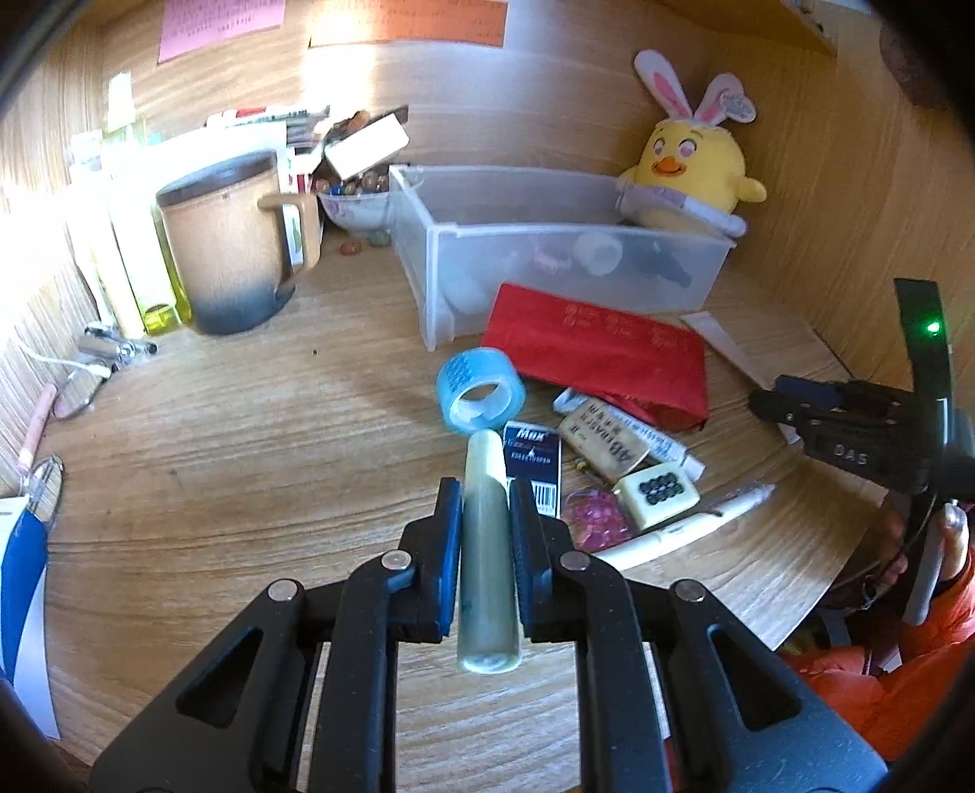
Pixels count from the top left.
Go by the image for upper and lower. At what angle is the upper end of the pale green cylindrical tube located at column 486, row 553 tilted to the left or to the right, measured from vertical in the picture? to the left by 1 degree
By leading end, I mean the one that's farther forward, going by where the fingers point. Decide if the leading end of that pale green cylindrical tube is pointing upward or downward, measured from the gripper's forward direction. upward
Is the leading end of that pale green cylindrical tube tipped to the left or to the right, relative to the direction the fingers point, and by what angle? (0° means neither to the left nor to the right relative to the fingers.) 0 degrees
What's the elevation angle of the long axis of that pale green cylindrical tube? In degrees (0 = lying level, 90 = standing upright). 16 degrees
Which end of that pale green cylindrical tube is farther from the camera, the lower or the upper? the upper end
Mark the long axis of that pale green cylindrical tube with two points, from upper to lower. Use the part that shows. column 485, row 430 and column 488, row 673
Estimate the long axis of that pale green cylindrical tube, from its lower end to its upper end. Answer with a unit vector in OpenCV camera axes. x=-0.01, y=-0.51, z=0.86
